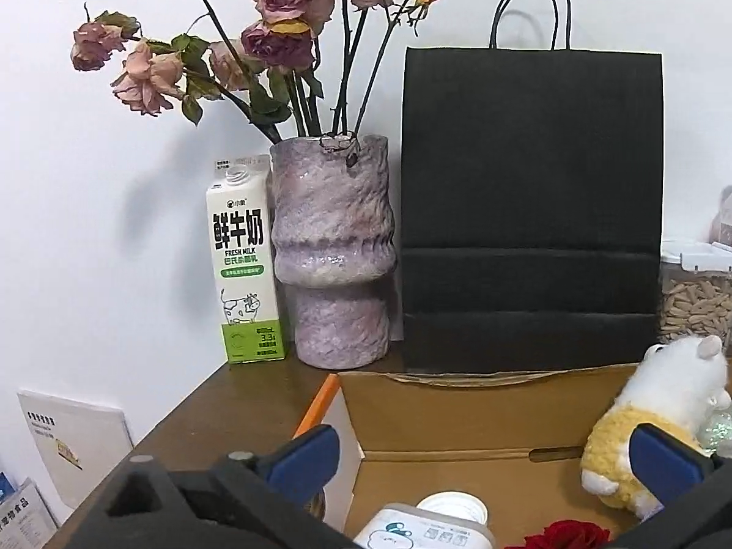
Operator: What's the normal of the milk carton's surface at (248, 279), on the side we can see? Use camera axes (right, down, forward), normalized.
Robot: [0.01, 0.19, -0.98]
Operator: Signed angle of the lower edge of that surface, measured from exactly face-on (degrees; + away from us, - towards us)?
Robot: 12
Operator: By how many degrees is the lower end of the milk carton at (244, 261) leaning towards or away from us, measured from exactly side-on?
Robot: 7 degrees away
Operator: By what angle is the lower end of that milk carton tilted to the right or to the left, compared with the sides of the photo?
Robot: 7 degrees right
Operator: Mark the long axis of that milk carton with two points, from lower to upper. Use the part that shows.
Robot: (260, 362) and (236, 160)
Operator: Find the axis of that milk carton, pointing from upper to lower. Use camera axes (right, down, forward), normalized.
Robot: [0.09, 0.98, 0.18]
